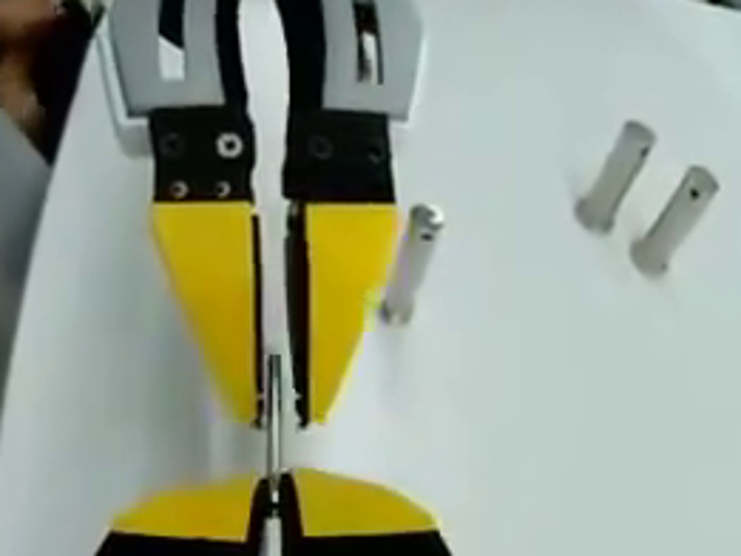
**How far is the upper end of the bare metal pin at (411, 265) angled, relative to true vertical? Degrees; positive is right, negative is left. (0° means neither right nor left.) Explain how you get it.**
Ends: upper (431, 206); lower (390, 324)
Axis, lower to upper (right, down, forward): x=0.16, y=-0.58, z=-0.80
Up: x=0.17, y=-0.59, z=-0.79
Result: 0

